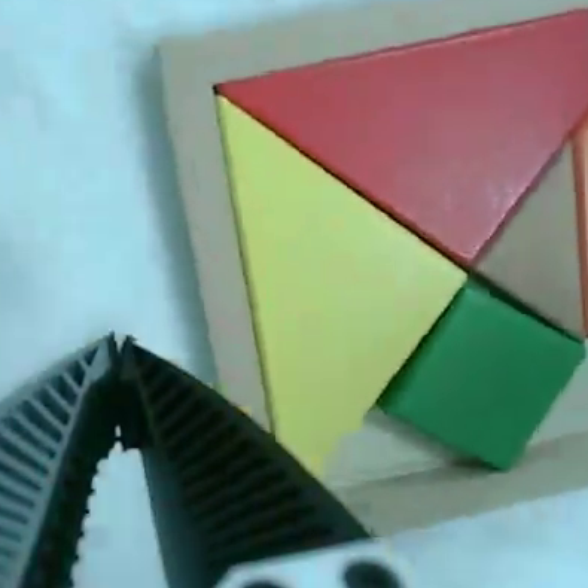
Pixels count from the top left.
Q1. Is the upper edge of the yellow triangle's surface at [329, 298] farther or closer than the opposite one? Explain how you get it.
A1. Normal (right, down, forward): x=0.27, y=0.35, z=-0.90
Result: closer

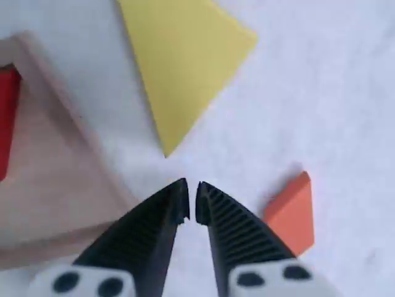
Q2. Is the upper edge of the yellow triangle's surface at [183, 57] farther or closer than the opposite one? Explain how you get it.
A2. Normal (right, down, forward): x=-0.03, y=0.52, z=-0.85
Result: closer

